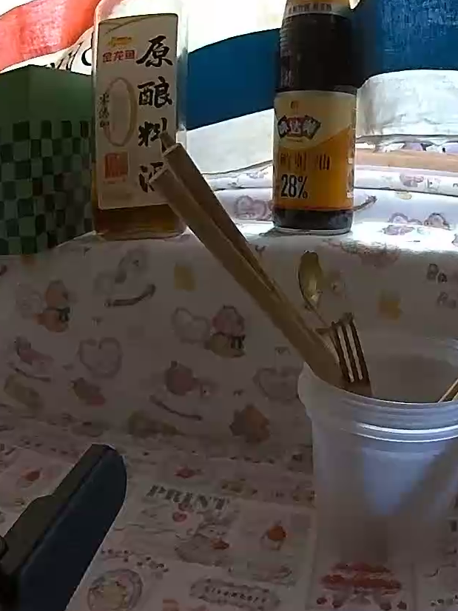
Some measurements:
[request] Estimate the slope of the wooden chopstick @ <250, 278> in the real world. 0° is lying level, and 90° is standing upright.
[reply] 49 deg
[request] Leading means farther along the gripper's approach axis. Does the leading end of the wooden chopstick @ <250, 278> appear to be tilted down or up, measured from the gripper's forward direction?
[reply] down
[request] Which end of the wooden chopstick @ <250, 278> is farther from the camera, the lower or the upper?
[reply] the lower end
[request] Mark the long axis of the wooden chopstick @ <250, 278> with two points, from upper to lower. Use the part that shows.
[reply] <159, 171> and <343, 384>
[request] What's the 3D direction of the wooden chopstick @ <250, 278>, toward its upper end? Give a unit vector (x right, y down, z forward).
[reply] [-0.61, -0.63, -0.48]
